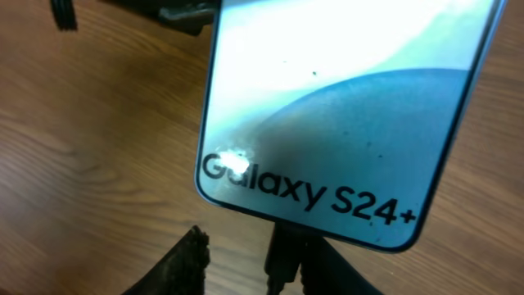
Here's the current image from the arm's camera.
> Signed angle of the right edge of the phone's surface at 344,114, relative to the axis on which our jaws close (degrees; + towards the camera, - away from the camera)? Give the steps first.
Normal (right, down, forward): x=-0.20, y=0.10, z=-0.97
Line between the fingertips: x=1.00, y=0.01, z=0.00
Result: 12
